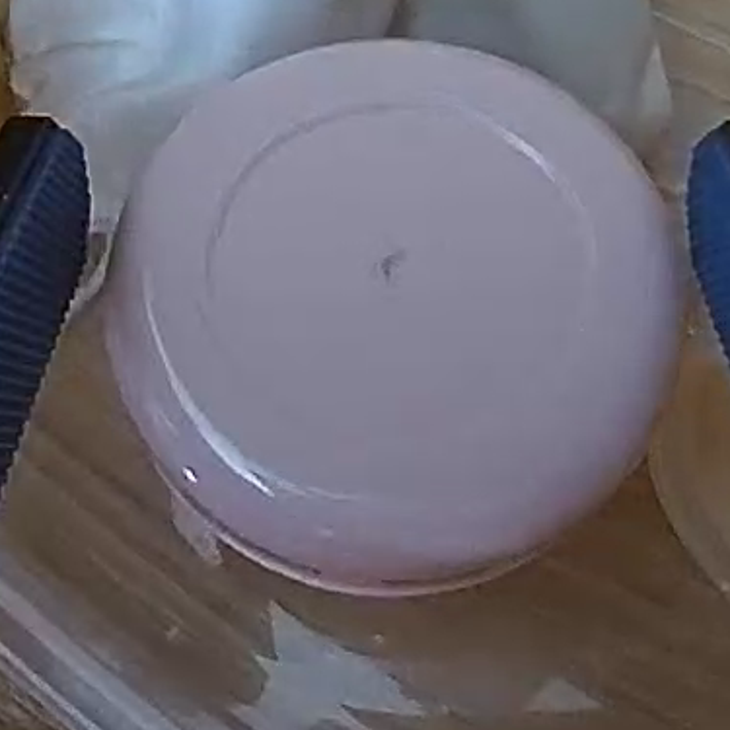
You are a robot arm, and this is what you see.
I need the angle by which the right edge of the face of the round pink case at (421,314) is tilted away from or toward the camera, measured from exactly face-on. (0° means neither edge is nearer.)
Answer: away by 4°
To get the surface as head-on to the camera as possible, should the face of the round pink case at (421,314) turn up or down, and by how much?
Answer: turn it down by 16°
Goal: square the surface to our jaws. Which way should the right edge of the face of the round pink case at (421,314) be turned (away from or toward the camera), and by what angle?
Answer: turn it toward the camera by 2°
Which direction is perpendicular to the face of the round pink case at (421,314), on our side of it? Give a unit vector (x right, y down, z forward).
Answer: x=0.03, y=-0.24, z=-0.97
